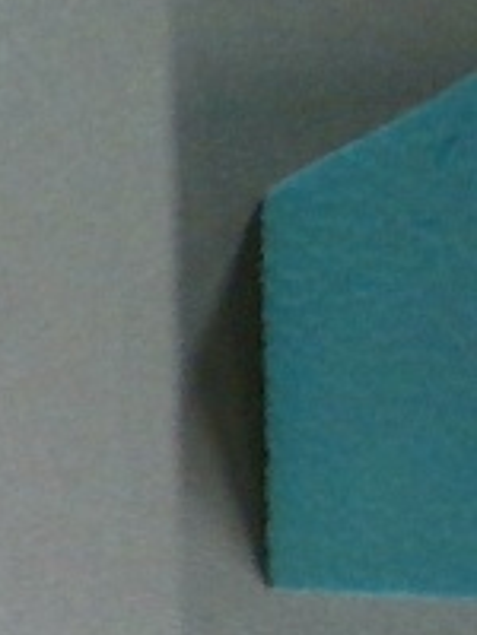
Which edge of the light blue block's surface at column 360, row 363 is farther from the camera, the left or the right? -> the left edge
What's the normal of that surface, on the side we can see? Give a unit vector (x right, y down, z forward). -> [-0.92, 0.01, -0.40]
